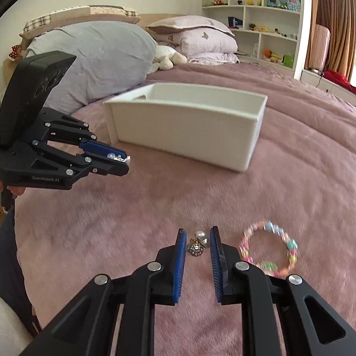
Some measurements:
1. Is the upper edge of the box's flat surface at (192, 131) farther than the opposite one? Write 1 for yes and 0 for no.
0
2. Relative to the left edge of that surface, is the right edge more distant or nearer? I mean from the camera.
nearer
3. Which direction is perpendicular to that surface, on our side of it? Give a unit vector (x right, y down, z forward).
x=-0.47, y=0.68, z=-0.57
